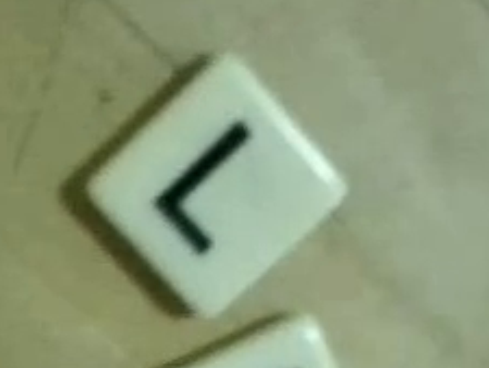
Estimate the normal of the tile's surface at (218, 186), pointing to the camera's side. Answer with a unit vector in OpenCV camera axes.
(0.24, 0.07, -0.97)
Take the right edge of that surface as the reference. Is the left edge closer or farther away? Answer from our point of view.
Closer
